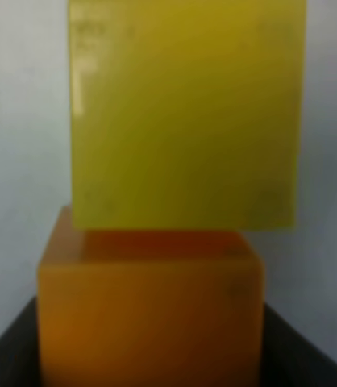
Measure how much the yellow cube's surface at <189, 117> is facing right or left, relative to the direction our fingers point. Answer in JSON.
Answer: {"direction": "right", "degrees": 2}
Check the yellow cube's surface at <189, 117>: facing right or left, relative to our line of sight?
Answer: right
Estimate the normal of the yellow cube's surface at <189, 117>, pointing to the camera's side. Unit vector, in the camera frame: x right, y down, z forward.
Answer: [0.14, 0.17, -0.98]
